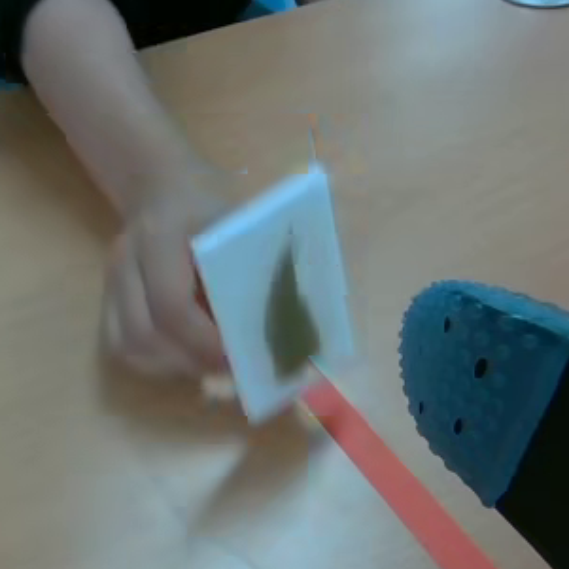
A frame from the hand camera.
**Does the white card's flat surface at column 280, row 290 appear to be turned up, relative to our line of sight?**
No

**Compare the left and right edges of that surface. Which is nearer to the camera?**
Left

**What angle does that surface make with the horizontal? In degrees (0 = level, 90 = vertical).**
72 degrees

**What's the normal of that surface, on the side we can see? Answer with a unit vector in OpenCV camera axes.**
x=0.64, y=0.32, z=-0.70

